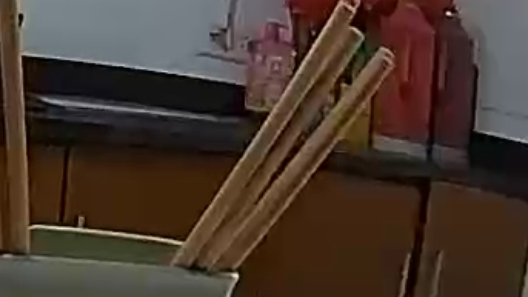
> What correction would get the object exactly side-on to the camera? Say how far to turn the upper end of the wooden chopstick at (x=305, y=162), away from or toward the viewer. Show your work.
Ends: upper (x=389, y=50); lower (x=217, y=272)
Axis, lower to upper (right, down, forward): (0.63, -0.77, -0.09)
Result: turn it 4 deg away from the viewer
